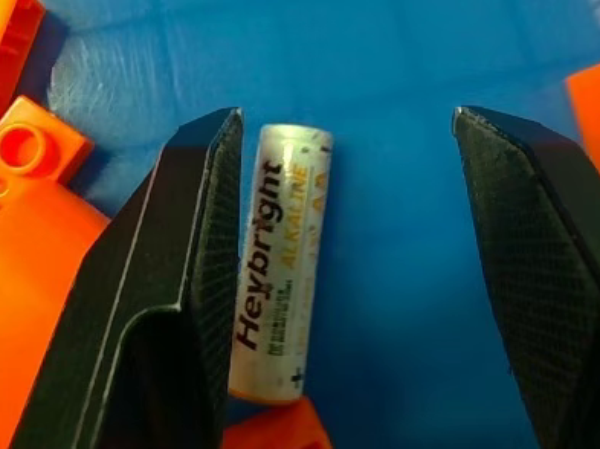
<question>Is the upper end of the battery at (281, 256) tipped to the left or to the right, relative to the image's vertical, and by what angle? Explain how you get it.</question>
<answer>Ends: upper (298, 125); lower (261, 403)
Result: right by 8 degrees</answer>
